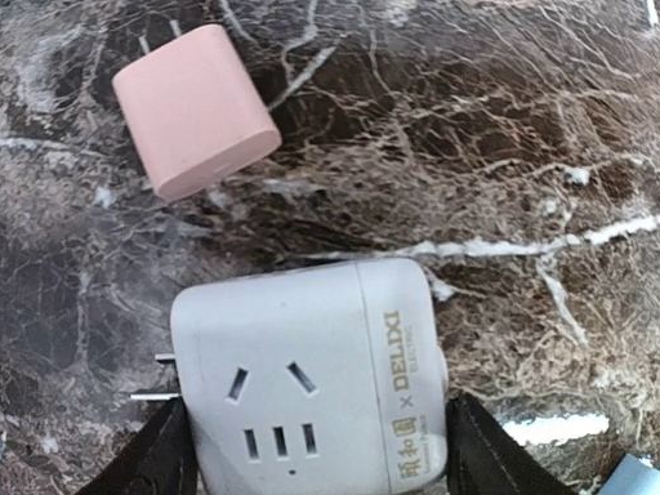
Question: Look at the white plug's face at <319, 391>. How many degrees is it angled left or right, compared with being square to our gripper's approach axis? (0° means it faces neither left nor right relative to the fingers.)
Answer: left by 1°

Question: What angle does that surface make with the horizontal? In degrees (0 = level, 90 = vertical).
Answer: 5°

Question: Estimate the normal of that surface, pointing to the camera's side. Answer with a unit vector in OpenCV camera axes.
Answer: [0.01, -0.11, -0.99]

